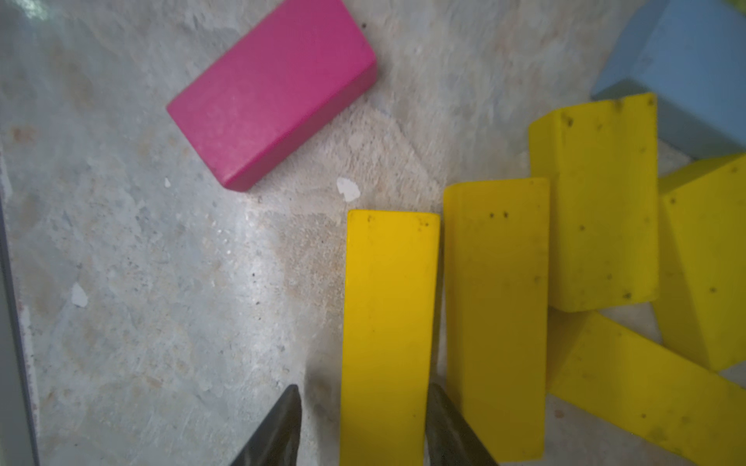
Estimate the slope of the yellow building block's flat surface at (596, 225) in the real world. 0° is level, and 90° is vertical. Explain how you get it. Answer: Normal (right, down, forward): x=0.04, y=0.04, z=-1.00
Up: x=0.04, y=0.06, z=-1.00
Result: 1 deg
